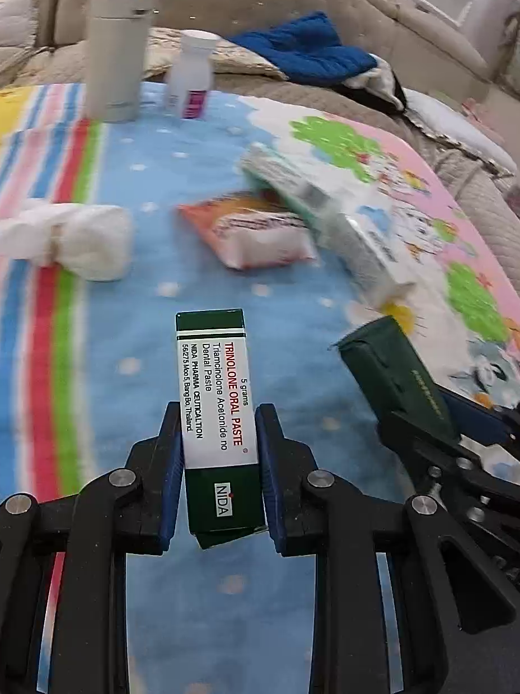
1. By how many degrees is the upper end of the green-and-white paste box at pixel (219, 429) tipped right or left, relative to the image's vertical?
5° left.
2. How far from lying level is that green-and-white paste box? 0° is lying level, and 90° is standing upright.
10°.
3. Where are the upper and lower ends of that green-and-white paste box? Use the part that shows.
(208, 310) and (230, 547)
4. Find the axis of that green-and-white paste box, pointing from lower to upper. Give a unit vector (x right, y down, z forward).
(-0.13, -0.95, 0.27)
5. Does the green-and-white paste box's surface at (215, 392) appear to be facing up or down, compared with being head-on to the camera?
Up.
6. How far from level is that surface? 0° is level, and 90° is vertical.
12°.
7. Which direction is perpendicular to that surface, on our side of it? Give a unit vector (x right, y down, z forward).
(0.17, -0.33, -0.93)
